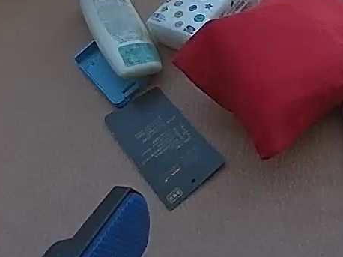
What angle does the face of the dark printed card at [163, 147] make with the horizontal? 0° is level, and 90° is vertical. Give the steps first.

Normal (right, down, forward): (-0.37, -0.51, -0.77)
Up: (-0.36, -0.52, -0.78)
Result: 1°

